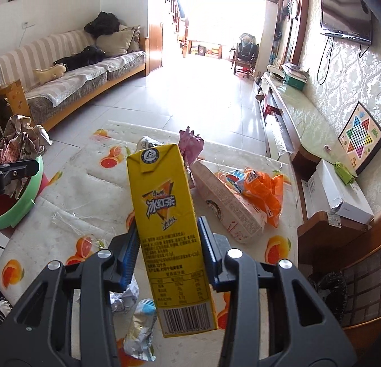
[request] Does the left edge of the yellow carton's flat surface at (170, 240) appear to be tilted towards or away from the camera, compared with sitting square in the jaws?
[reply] away from the camera
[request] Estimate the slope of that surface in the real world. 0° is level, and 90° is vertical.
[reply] 25 degrees
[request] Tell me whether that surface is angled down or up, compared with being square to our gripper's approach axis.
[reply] up
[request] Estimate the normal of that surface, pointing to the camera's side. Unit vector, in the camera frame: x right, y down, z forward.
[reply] [-0.03, -0.27, -0.96]
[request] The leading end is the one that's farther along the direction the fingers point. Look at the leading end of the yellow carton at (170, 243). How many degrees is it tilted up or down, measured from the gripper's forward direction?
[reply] 55 degrees up
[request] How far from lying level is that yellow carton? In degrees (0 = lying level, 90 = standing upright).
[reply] 20 degrees
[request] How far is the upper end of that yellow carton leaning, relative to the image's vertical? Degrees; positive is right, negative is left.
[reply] -12
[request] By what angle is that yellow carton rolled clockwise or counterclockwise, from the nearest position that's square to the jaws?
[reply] 14 degrees counterclockwise
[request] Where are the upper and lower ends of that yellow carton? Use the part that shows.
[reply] (151, 147) and (191, 335)
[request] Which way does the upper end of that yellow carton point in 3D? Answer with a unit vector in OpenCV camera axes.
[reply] [-0.24, -0.93, 0.28]
